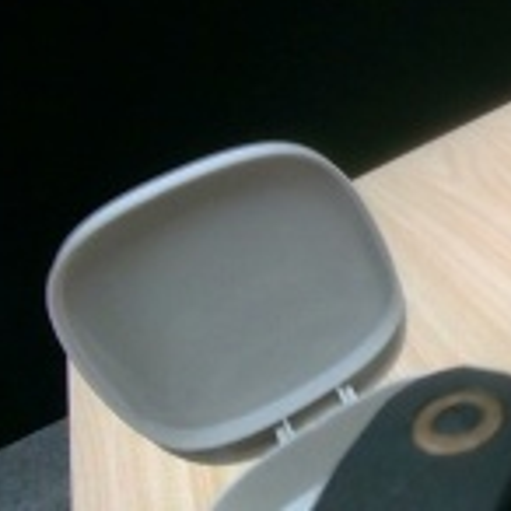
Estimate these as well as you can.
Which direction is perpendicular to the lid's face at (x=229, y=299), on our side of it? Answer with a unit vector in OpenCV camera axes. (0.19, 0.37, -0.91)
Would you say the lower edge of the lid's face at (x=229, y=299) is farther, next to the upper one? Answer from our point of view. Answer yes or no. Yes
